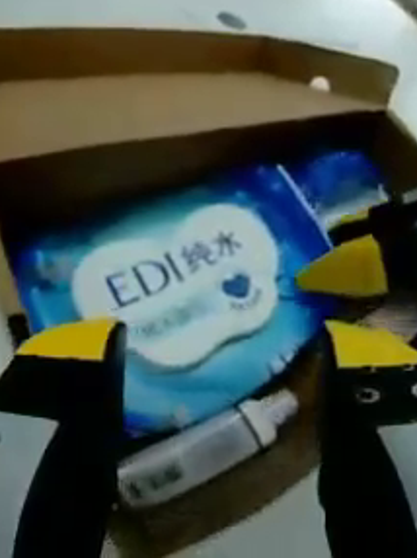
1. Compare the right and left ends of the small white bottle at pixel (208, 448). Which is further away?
the right end
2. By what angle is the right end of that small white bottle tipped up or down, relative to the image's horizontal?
25 deg up
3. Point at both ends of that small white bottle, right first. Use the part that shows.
(298, 399) and (114, 487)
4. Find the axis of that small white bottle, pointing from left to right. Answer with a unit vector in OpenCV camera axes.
[0.82, -0.25, 0.52]
